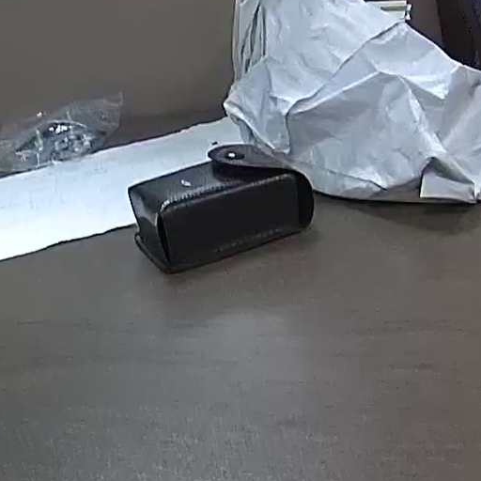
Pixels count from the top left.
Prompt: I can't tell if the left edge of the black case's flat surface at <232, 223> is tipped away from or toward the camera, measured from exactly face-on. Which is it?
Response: Toward the camera

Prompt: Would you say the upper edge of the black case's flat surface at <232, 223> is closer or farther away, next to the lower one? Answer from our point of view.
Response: Closer

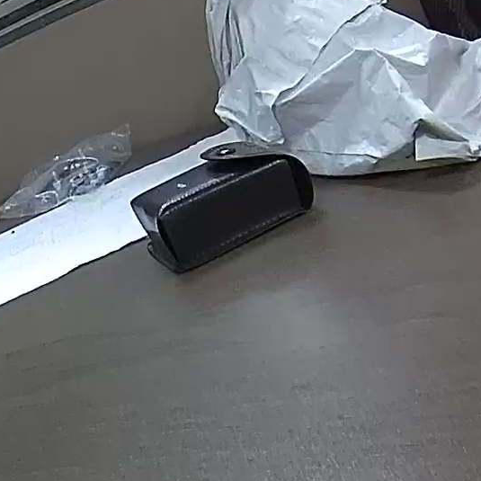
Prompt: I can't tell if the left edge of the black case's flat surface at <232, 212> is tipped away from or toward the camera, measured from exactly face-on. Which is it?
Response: Toward the camera

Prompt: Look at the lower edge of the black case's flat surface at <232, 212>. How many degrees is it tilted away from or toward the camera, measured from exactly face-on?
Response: 6° away from the camera

